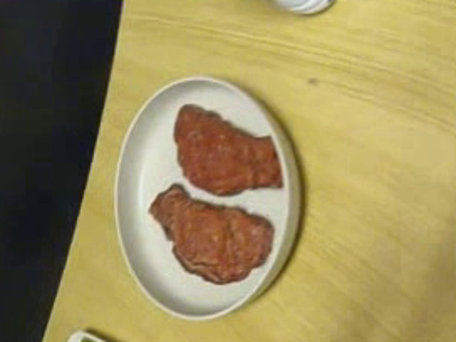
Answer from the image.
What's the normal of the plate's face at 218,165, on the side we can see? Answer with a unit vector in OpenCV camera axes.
(-0.70, -0.07, -0.71)
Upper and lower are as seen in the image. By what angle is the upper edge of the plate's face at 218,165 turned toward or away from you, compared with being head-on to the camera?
6° away from me
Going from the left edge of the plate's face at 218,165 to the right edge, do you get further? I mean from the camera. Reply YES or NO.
NO
